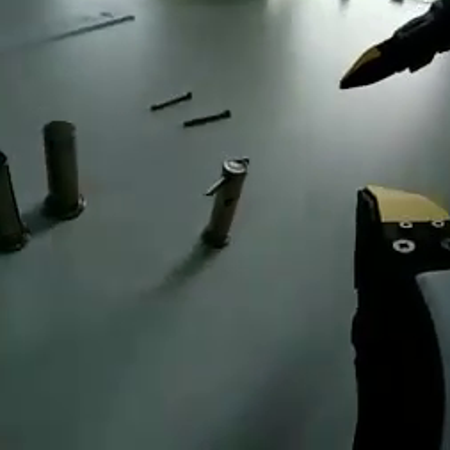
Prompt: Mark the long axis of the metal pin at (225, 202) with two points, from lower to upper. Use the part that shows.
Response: (212, 246) and (236, 156)

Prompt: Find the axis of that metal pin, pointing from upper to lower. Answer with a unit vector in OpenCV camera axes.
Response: x=-0.17, y=0.64, z=0.75

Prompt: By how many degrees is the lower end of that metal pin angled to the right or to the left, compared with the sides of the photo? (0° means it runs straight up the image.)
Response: 15 deg left

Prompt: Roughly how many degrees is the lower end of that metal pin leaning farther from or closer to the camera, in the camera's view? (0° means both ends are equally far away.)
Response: 46 deg farther

